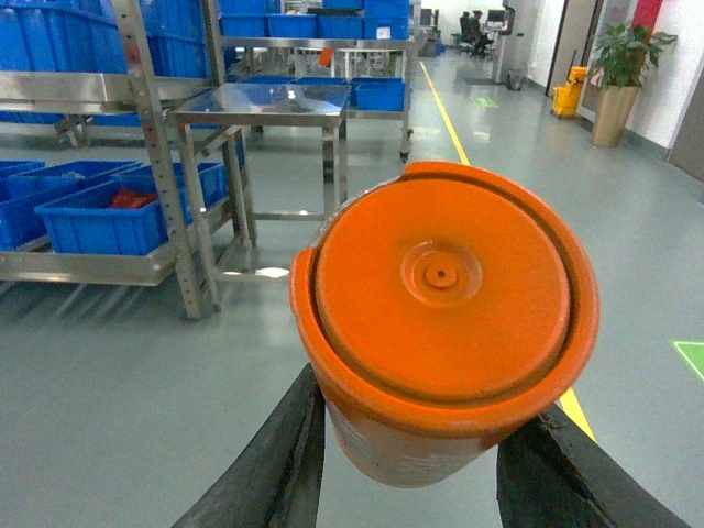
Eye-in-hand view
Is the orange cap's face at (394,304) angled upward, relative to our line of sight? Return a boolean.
True
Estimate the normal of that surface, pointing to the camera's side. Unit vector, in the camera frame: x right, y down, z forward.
x=-0.02, y=-0.40, z=-0.91
